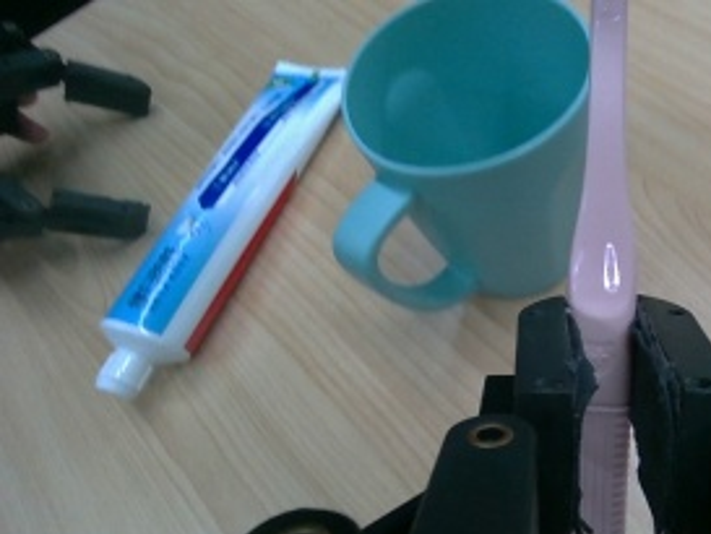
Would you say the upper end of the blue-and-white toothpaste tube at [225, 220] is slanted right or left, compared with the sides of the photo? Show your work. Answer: Ends: upper [325, 58]; lower [117, 395]
Result: Right
